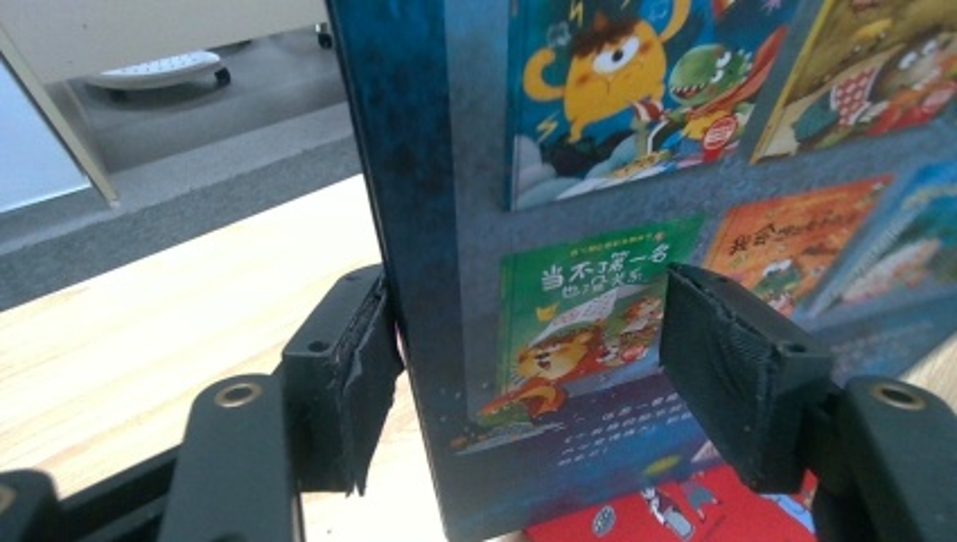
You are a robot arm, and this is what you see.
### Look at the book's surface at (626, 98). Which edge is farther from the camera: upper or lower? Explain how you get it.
Normal (right, down, forward): x=0.26, y=0.65, z=-0.71
Result: Lower.

